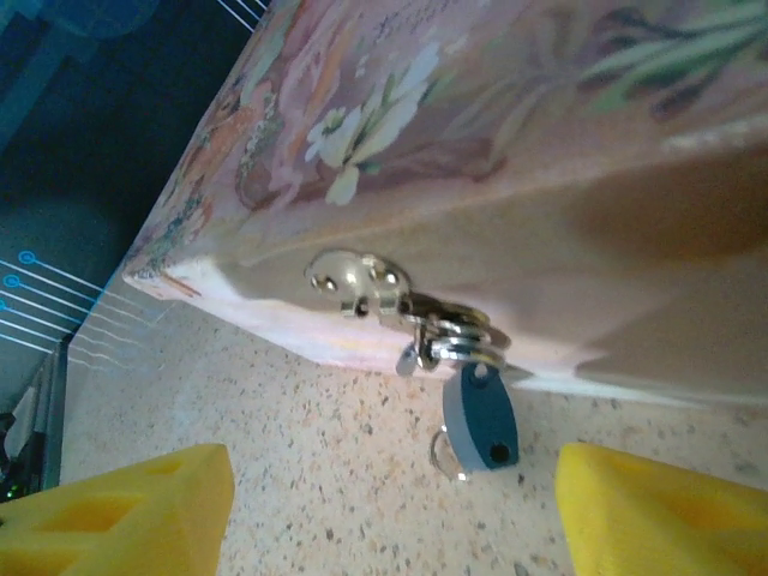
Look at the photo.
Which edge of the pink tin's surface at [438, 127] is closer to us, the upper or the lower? The lower edge
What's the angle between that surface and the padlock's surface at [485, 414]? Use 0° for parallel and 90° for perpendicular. 66 degrees
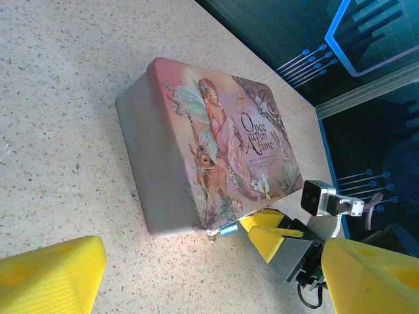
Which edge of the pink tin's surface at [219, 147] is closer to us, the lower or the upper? The lower edge
